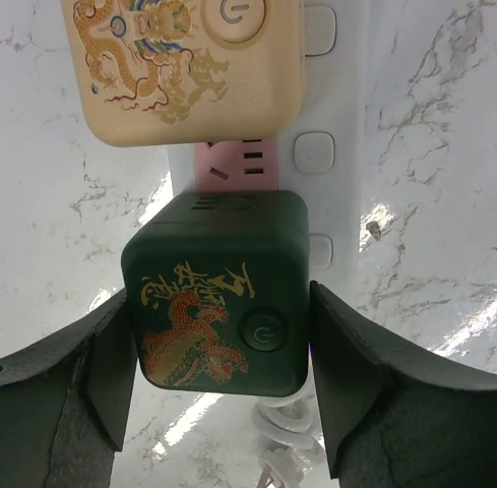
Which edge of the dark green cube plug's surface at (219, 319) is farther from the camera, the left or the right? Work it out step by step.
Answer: Normal (right, down, forward): x=-0.09, y=0.34, z=-0.93
Result: Left
